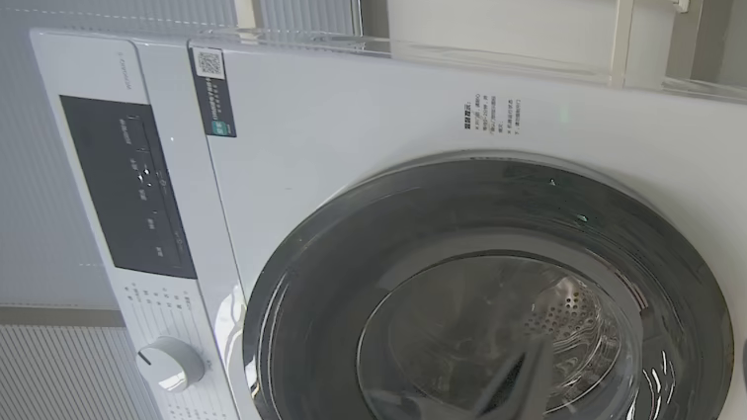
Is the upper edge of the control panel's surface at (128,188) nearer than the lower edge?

yes

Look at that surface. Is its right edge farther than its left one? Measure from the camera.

no

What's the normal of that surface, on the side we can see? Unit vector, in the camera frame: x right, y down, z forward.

(-0.40, 0.34, -0.85)

